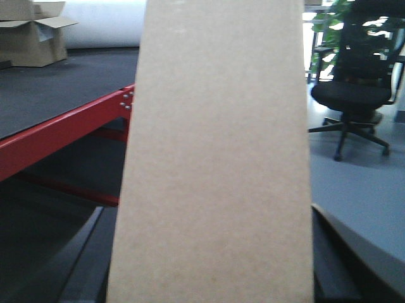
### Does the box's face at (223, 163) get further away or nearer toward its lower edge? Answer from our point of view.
Nearer

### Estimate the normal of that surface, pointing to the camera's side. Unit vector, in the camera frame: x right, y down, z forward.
x=-0.04, y=-0.19, z=-0.98

